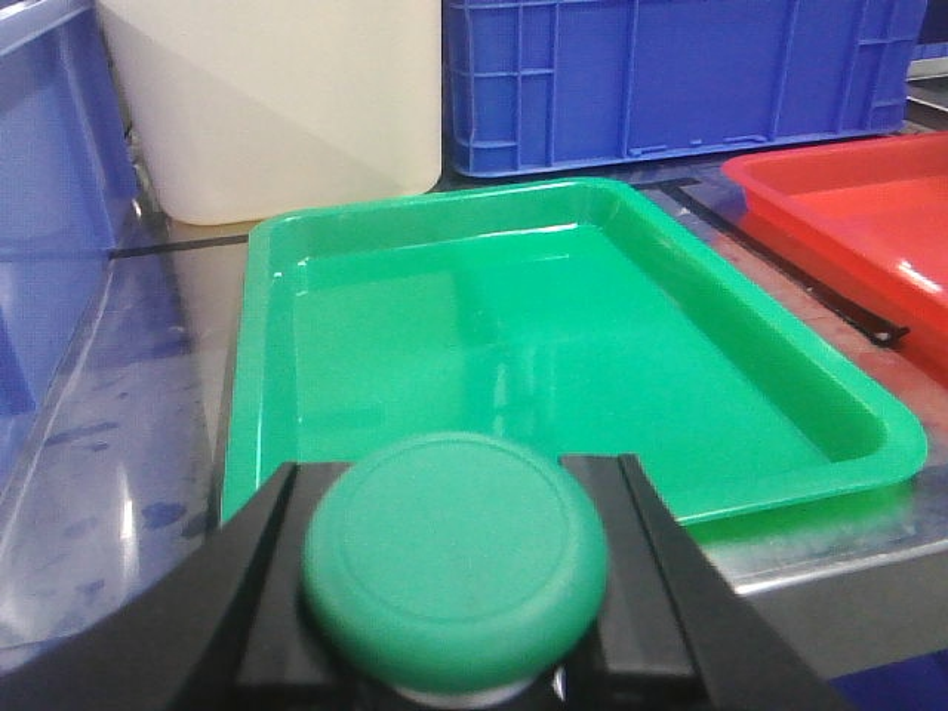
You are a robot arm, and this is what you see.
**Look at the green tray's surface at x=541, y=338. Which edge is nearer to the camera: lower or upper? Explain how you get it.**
Normal (right, down, forward): x=-0.04, y=-0.83, z=-0.55
Result: lower

